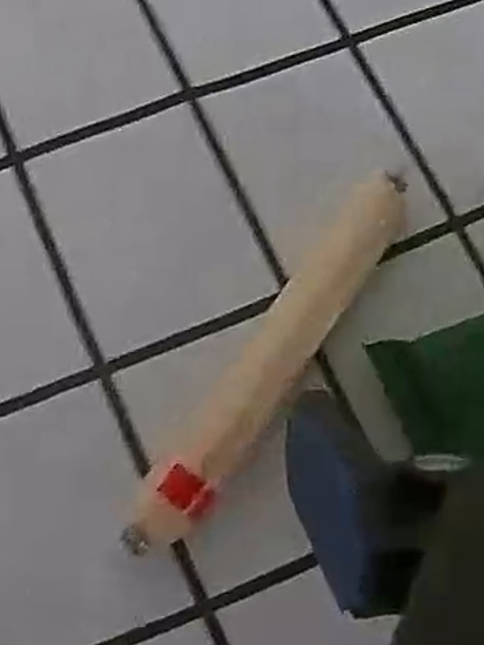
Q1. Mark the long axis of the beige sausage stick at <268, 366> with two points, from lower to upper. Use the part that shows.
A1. <133, 554> and <397, 174>

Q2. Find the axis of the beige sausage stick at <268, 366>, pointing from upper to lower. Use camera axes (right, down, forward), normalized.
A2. (-0.55, 0.76, -0.34)

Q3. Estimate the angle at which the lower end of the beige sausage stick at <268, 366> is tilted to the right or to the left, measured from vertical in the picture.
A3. to the left by 35°

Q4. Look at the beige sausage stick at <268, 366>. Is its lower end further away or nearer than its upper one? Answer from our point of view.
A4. nearer

